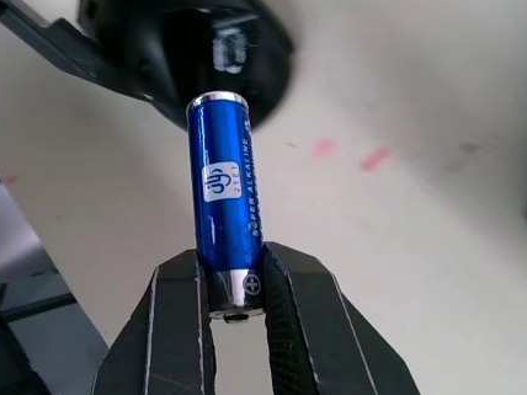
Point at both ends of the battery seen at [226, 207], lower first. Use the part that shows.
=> [236, 320] and [216, 91]
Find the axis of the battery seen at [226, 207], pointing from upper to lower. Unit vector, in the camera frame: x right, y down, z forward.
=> [0.11, 0.93, -0.35]
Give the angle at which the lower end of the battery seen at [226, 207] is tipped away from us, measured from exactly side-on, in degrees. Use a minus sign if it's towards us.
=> -21
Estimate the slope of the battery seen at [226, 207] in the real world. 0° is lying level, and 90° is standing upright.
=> 13 degrees
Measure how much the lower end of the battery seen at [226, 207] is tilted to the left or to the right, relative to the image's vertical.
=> right by 5 degrees
